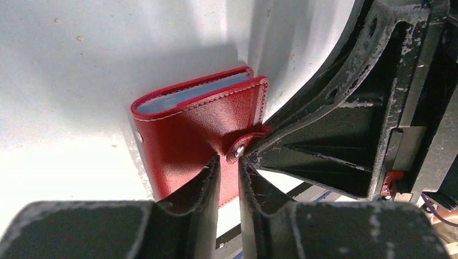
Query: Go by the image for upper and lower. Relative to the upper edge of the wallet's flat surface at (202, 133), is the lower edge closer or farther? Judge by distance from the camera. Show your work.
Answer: Normal (right, down, forward): [0.54, 0.54, -0.65]
Result: Farther.
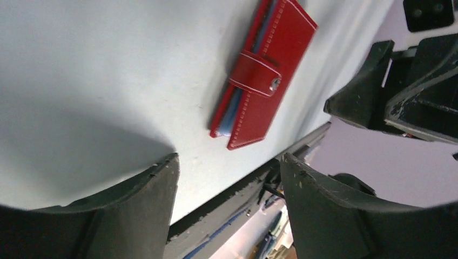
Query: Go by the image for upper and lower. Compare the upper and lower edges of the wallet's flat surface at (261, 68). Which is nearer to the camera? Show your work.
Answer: Normal (right, down, forward): [0.77, 0.44, -0.46]
Result: Upper.
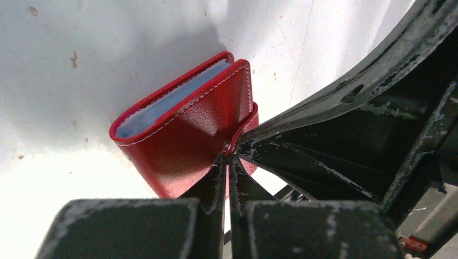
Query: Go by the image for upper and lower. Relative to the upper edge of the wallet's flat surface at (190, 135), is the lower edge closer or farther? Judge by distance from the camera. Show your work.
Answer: Normal (right, down, forward): [0.68, 0.47, -0.56]
Result: Farther.
